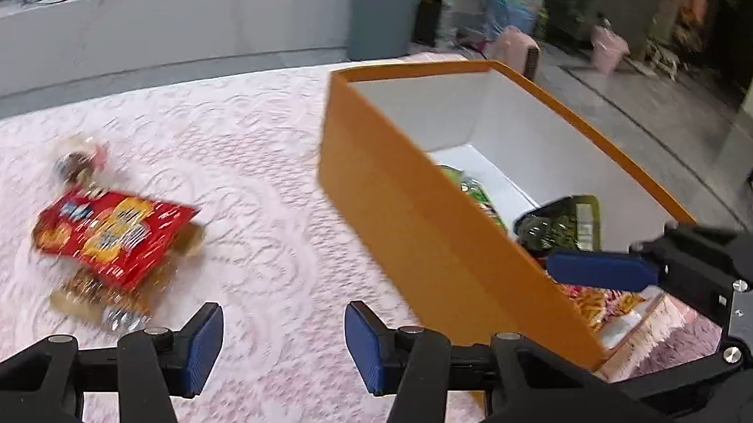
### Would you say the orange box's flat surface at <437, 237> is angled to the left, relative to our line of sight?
Yes

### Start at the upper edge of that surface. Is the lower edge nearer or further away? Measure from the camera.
Further away

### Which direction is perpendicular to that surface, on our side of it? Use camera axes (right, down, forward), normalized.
x=-0.82, y=0.23, z=-0.53

